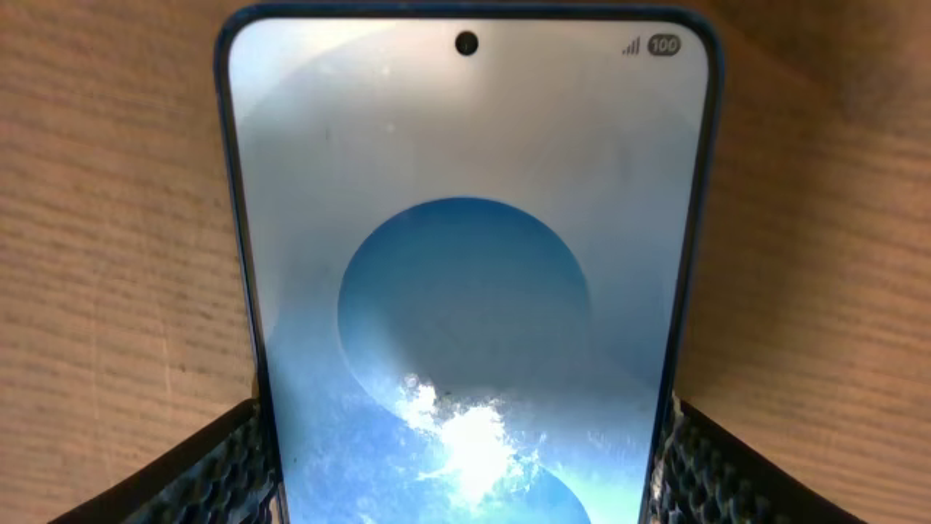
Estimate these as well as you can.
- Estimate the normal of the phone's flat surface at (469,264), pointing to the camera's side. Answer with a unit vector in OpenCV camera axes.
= [-0.04, 0.31, -0.95]
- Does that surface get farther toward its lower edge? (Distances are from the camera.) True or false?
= true
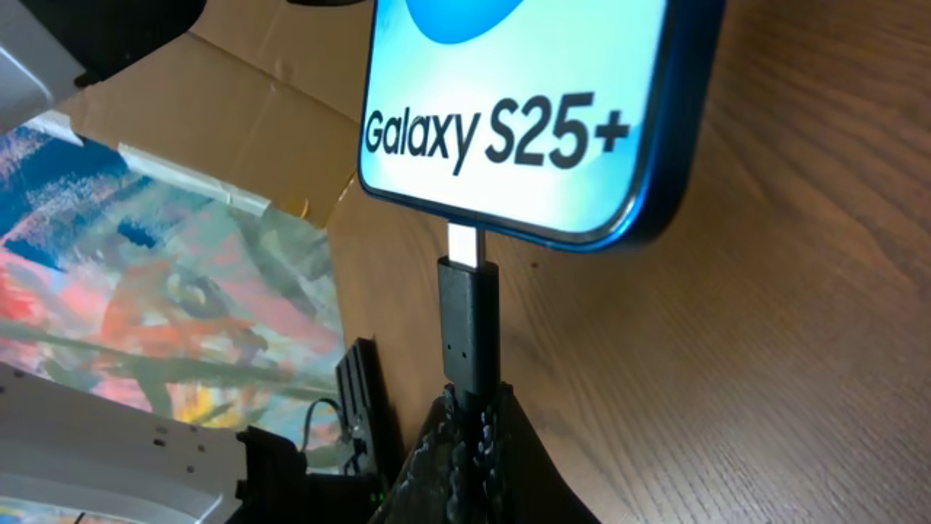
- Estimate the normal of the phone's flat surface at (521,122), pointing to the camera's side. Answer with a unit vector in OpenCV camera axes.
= [-0.75, -0.06, -0.66]
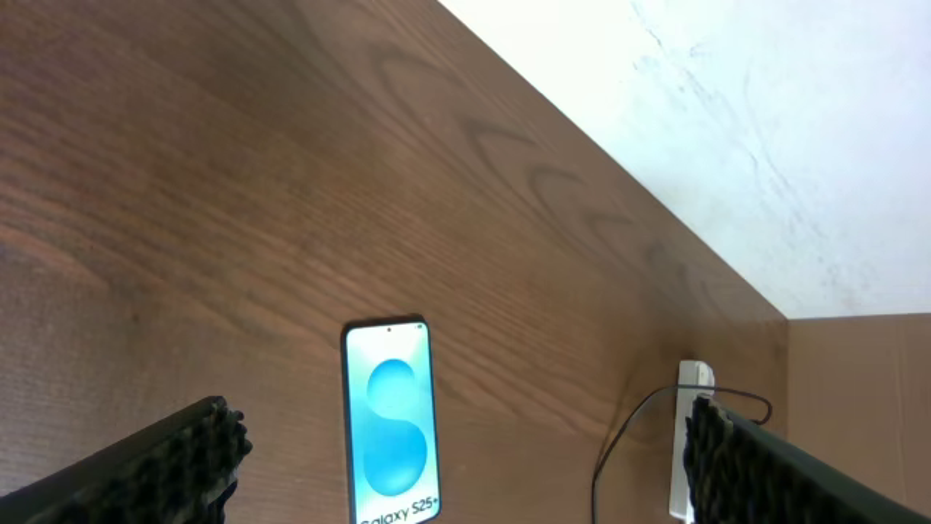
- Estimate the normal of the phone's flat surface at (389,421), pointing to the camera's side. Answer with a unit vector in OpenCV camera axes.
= [0.59, -0.12, -0.80]
